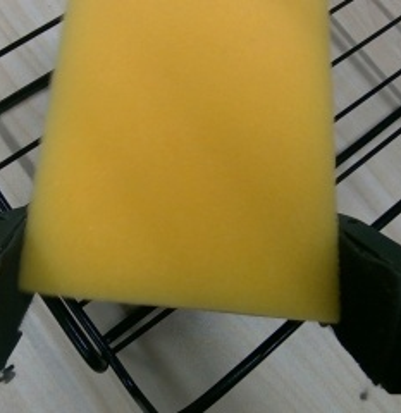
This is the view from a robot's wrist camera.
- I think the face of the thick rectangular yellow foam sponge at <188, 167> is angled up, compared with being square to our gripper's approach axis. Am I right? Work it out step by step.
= Normal (right, down, forward): x=0.13, y=-0.09, z=-0.99
Fingers: x=-0.16, y=-0.31, z=0.94
Result: yep
